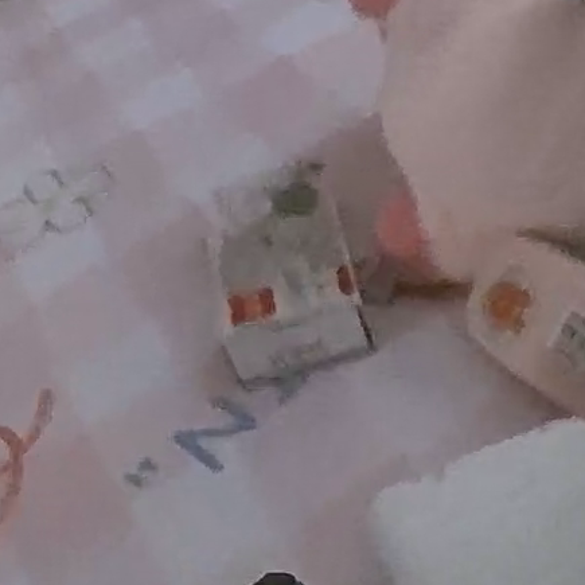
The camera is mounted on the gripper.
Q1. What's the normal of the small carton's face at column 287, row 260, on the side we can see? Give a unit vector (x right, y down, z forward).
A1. [-0.25, -0.70, -0.67]

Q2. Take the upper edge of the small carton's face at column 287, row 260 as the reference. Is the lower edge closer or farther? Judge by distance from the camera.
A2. Closer.

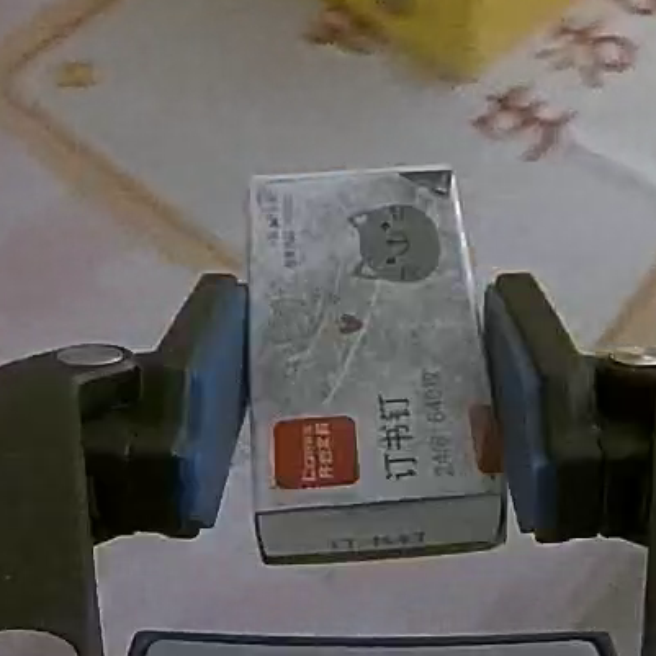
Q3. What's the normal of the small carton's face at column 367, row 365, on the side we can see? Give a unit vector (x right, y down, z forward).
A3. [-0.03, -0.58, -0.81]

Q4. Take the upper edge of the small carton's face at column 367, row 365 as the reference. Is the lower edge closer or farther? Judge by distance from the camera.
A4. Closer.

